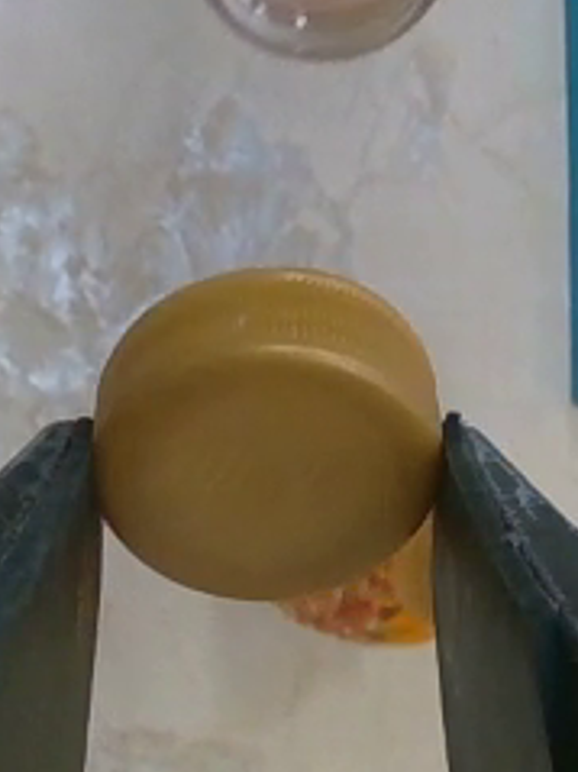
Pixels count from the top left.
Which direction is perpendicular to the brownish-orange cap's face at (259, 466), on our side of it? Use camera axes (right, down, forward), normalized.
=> (0.02, 0.51, -0.86)
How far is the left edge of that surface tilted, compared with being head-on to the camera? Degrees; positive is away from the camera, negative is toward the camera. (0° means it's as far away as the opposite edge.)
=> 0
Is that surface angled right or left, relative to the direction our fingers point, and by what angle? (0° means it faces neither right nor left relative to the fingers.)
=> 1° right.
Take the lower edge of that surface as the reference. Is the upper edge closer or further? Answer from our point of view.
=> Closer.
